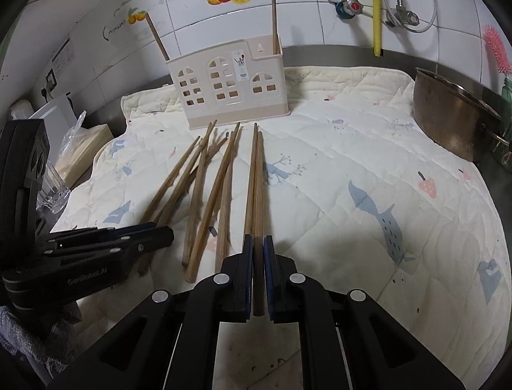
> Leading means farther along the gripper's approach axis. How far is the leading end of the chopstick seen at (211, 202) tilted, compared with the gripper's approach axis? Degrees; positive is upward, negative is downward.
31
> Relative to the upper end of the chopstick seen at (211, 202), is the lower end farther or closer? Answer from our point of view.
Closer
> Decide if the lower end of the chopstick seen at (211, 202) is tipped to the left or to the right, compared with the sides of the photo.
To the left
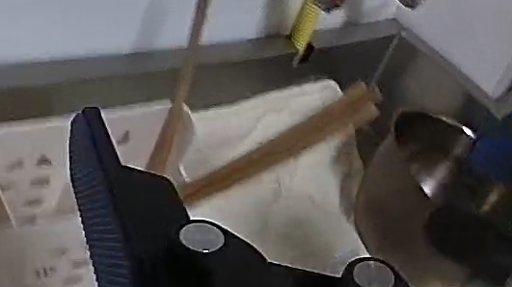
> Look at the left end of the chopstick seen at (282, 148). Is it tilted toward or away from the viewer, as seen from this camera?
Away from the viewer
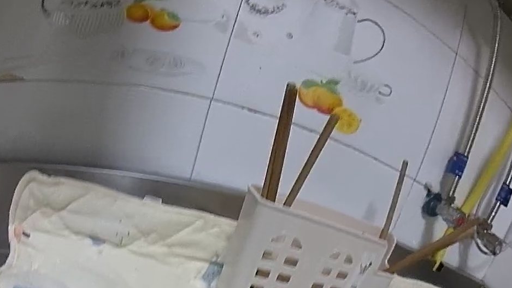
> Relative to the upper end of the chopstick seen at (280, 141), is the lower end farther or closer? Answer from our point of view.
Farther
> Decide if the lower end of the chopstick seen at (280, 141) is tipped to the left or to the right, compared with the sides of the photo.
To the left
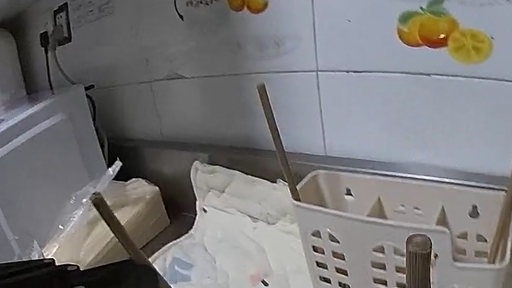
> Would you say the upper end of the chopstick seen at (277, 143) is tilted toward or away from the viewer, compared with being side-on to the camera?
Toward the viewer
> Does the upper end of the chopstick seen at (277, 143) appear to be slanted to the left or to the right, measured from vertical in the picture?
To the left
